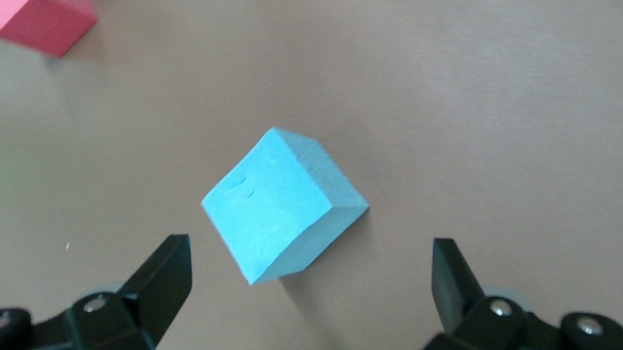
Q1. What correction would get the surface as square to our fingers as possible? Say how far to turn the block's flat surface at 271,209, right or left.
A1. turn it right by 23 degrees

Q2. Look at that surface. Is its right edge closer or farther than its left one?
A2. closer

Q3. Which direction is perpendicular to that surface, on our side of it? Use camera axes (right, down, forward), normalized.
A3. x=-0.43, y=-0.08, z=-0.90

